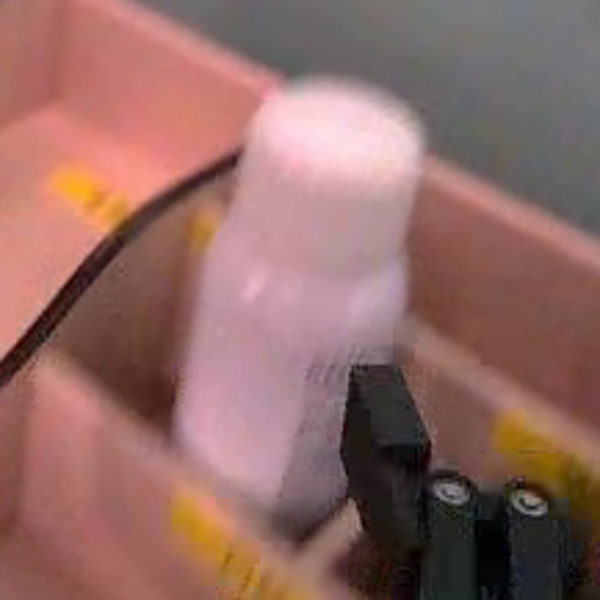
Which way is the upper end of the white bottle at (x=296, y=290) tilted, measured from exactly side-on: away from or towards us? towards
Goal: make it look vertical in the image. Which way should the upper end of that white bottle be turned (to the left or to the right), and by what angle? turn it 17 degrees left
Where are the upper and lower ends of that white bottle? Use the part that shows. (x=359, y=84) and (x=228, y=507)
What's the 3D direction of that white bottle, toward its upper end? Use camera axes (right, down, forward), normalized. x=0.26, y=-0.80, z=-0.54
